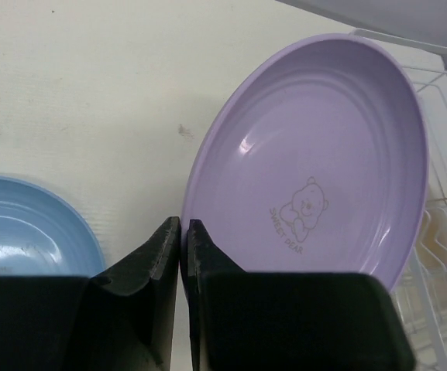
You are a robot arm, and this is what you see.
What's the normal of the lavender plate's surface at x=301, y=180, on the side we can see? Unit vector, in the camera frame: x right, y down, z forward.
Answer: x=0.44, y=0.16, z=-0.88
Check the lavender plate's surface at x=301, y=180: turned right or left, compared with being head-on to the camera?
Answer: right
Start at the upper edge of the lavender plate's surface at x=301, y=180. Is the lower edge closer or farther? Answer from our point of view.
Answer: farther
